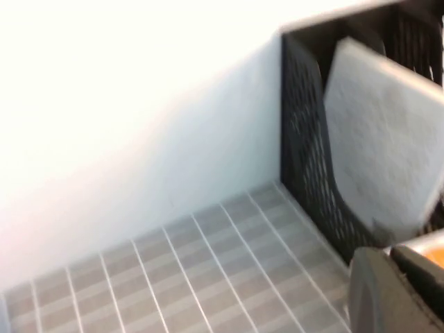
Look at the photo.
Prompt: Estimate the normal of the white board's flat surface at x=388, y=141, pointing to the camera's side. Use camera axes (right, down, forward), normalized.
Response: (-0.91, 0.27, -0.33)

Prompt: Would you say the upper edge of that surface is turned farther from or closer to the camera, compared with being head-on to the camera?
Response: closer

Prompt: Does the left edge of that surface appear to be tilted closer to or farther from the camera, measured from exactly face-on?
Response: farther

